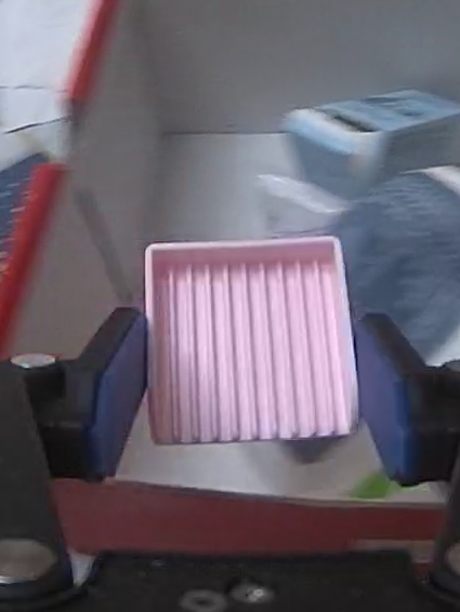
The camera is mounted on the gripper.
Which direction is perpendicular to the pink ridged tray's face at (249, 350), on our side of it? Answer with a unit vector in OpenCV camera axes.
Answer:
[0.00, -0.36, -0.93]
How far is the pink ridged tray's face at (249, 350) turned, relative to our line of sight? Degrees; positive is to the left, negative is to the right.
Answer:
-1
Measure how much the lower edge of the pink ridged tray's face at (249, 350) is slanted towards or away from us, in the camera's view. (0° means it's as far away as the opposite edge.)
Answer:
towards us by 18°
